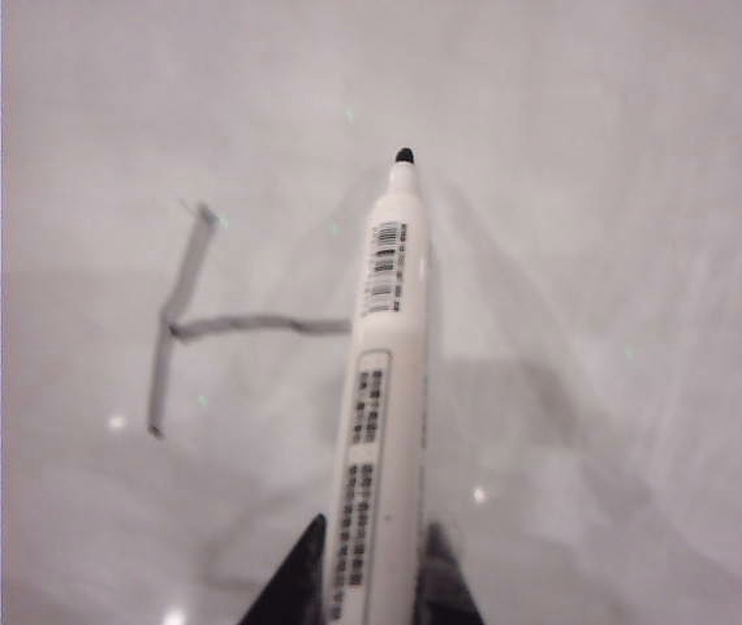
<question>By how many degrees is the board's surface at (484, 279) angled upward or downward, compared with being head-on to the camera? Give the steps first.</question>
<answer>Normal (right, down, forward): (-0.32, 0.31, -0.90)
Result: 15° downward</answer>
